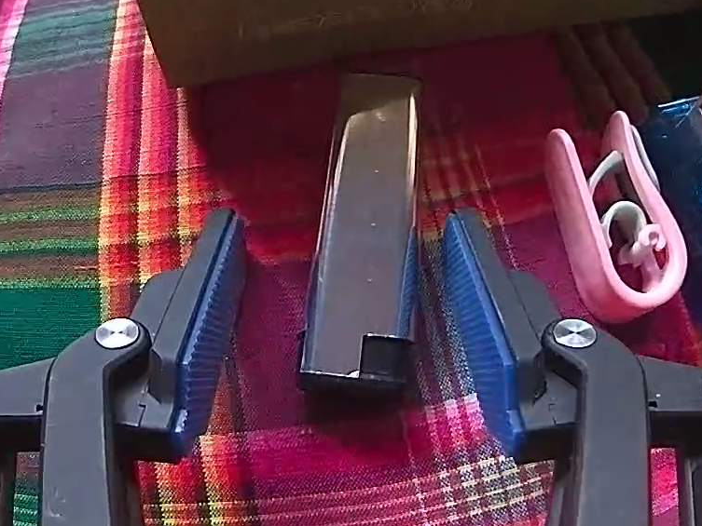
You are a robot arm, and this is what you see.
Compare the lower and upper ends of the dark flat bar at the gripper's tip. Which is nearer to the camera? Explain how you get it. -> Ends: upper [381, 75]; lower [350, 395]
Axis, lower to upper (right, down, forward): (0.10, -0.92, 0.39)
Result: Lower
